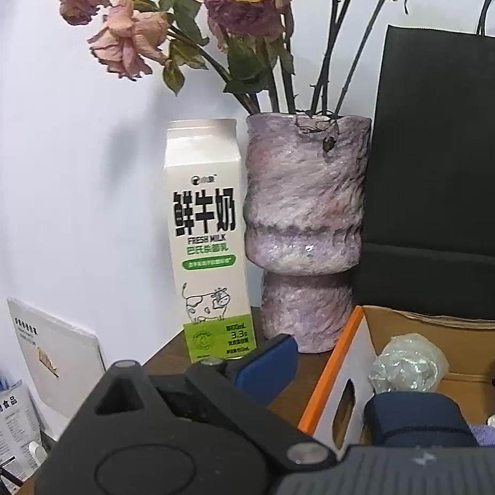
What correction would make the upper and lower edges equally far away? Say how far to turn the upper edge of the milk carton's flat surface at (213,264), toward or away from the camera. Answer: Turn it 18 degrees away from the camera.
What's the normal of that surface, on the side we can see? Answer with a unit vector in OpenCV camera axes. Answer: [0.13, 0.27, -0.95]
